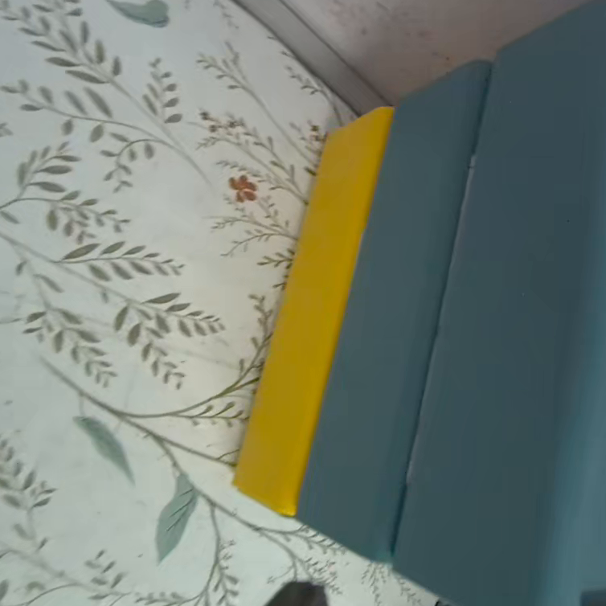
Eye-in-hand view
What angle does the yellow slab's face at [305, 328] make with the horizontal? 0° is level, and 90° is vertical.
88 degrees
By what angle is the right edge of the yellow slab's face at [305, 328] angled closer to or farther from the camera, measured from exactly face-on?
closer by 63 degrees
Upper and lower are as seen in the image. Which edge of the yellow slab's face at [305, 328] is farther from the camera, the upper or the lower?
upper
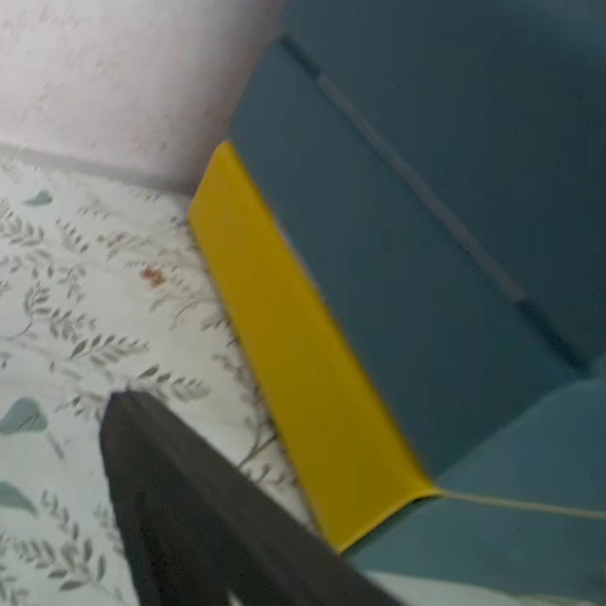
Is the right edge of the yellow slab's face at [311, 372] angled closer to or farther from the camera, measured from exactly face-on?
closer
